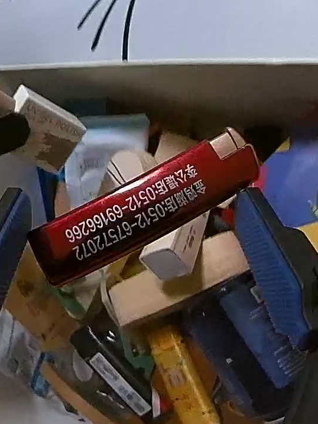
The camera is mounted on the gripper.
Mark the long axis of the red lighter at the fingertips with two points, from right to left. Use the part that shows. <250, 144> and <39, 264>
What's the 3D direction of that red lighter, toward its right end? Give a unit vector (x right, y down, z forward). x=0.86, y=-0.51, z=0.10
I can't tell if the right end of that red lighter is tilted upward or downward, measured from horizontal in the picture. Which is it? upward
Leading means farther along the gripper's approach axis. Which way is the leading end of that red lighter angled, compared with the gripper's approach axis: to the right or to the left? to the right
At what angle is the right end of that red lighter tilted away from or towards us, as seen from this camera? away from us by 5 degrees
